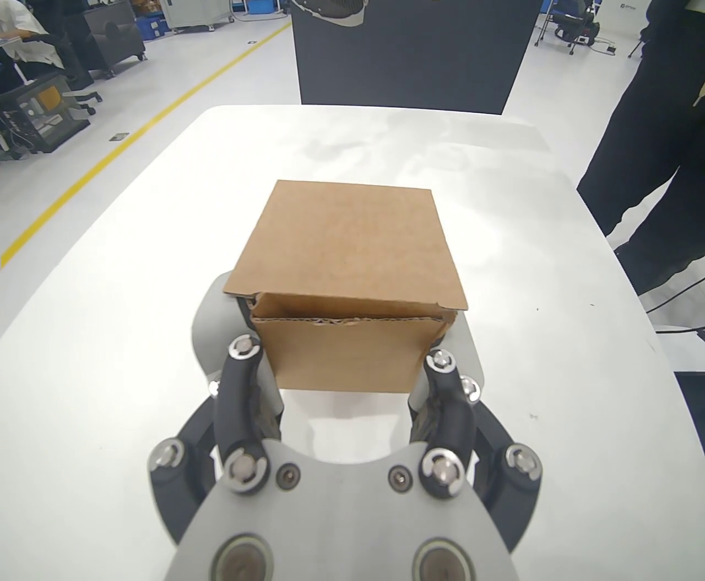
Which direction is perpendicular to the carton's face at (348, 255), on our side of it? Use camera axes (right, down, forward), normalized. x=0.05, y=-0.65, z=-0.76
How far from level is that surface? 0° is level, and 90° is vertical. 6 degrees
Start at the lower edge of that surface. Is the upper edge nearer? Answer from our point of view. no
